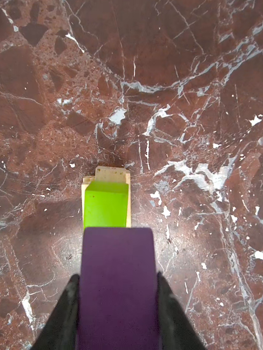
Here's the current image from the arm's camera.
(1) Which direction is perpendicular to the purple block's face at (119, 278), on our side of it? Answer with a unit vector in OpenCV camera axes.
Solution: [0.02, -0.41, -0.91]
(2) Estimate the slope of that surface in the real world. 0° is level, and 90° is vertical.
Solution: 35°
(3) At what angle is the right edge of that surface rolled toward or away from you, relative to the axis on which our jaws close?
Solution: 3° toward
